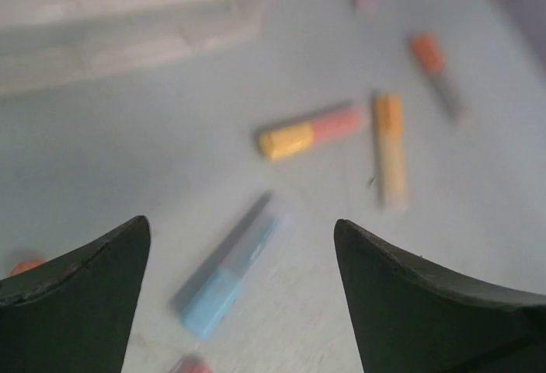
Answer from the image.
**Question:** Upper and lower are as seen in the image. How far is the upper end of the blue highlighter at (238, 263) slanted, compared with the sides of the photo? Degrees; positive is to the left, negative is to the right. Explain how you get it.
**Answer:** Ends: upper (281, 201); lower (191, 331)
Result: -35

